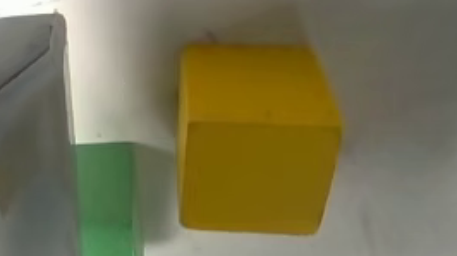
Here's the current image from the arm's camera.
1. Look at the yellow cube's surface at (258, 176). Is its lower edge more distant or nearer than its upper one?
More distant
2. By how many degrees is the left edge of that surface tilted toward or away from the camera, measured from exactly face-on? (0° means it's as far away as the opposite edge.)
6 degrees toward
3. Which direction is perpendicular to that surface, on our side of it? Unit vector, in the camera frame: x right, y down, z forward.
(0.06, 0.57, -0.82)
